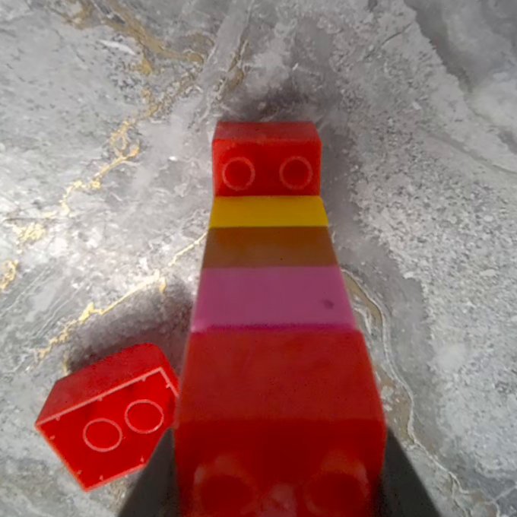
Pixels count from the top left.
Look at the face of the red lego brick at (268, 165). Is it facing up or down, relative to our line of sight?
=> down
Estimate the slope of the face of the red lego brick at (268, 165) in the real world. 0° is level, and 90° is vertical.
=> 10 degrees
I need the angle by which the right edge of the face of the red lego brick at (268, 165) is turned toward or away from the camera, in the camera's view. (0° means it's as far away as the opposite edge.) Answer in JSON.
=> {"direction": "away", "degrees": 4}
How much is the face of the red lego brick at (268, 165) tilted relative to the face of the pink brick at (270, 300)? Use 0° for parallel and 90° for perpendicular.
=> 77 degrees
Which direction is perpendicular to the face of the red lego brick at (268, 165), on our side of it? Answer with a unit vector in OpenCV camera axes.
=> (0.05, 0.34, -0.94)
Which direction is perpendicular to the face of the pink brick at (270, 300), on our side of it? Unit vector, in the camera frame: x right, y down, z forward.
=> (0.00, -0.84, -0.55)
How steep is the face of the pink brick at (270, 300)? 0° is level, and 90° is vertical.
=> 86 degrees
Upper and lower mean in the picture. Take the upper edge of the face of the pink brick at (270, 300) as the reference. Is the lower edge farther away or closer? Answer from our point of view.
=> closer
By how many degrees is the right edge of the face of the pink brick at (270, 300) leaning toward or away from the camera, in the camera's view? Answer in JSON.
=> {"direction": "away", "degrees": 1}
